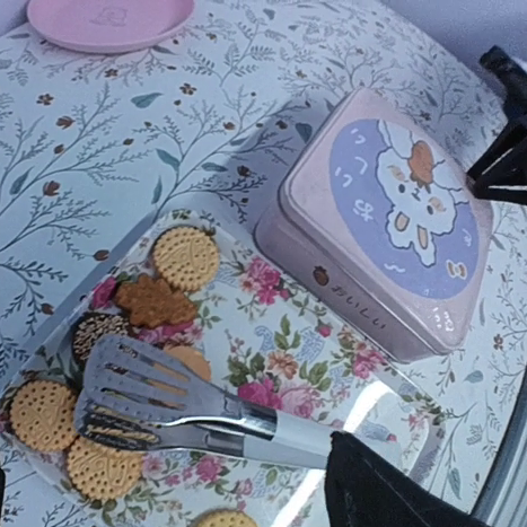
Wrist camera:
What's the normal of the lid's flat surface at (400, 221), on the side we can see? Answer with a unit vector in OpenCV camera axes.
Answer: (0.36, -0.35, -0.86)
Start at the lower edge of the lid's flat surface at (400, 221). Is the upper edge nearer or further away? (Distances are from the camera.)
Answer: further away
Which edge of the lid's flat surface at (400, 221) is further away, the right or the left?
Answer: right
